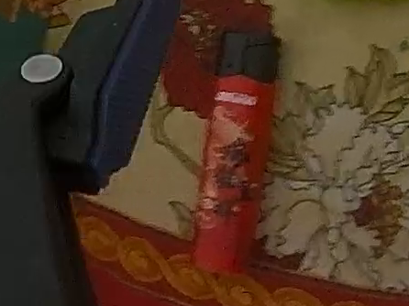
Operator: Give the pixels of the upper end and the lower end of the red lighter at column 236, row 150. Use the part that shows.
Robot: column 252, row 24 and column 221, row 274
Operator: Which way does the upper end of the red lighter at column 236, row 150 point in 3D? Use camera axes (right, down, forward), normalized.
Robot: [0.14, -0.98, -0.16]
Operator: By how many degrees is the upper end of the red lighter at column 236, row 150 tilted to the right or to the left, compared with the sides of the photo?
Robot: right by 7 deg
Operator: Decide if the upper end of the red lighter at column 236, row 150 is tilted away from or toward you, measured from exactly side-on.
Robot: toward
